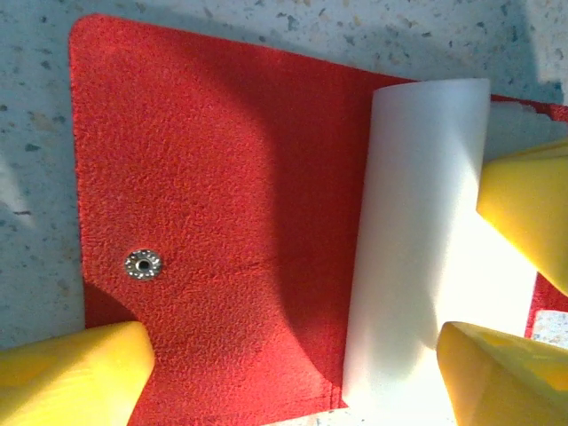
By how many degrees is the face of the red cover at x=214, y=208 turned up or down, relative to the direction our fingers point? 16° up
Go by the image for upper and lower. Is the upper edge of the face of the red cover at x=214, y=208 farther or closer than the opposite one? closer
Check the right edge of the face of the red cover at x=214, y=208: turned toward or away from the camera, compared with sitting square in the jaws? away
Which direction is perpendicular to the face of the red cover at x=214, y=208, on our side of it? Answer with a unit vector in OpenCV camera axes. (0.32, 0.19, -0.93)
